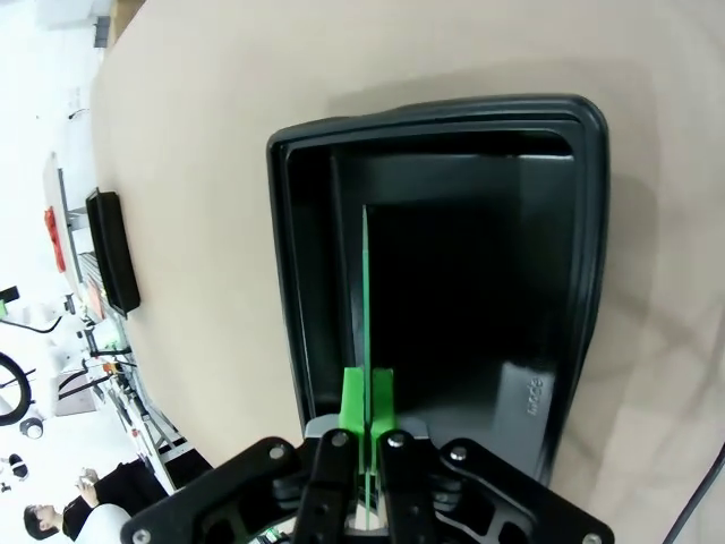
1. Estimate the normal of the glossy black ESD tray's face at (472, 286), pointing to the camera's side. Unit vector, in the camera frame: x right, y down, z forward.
[-0.66, 0.26, -0.70]
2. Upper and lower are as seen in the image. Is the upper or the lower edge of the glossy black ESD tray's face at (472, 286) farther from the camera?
lower
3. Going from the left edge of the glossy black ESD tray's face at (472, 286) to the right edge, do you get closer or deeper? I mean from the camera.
closer
